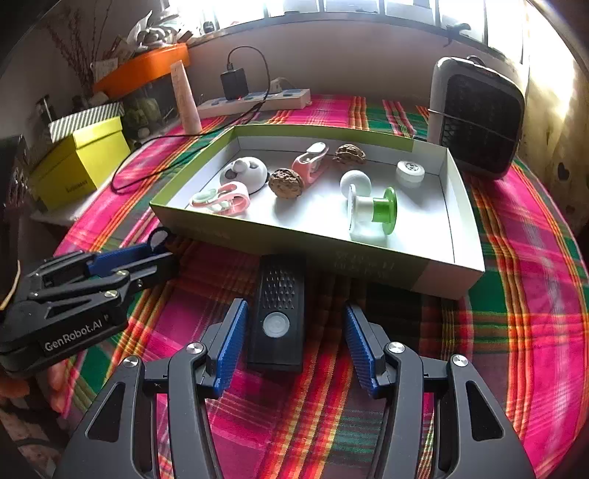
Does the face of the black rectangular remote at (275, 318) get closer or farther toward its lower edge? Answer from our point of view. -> closer
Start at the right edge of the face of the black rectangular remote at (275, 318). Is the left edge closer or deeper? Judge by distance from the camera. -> deeper
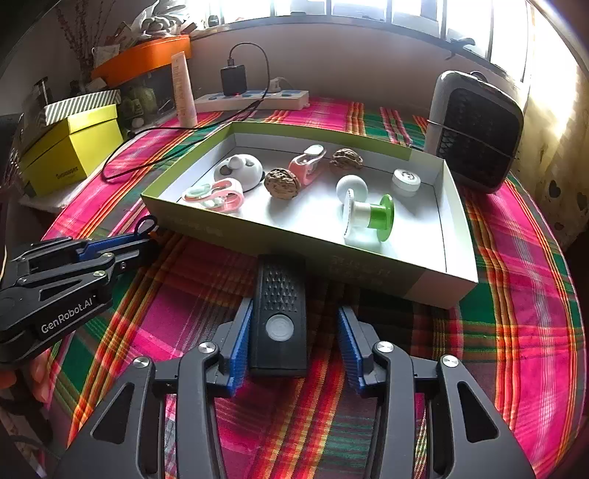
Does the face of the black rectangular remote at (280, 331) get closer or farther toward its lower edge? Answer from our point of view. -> closer
